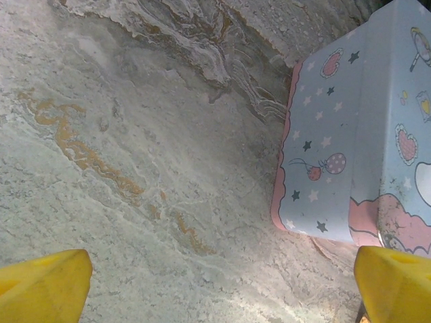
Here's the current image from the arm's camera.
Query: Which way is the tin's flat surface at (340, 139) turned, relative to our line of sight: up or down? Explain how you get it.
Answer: Normal (right, down, forward): [-0.89, -0.27, -0.37]
Result: up
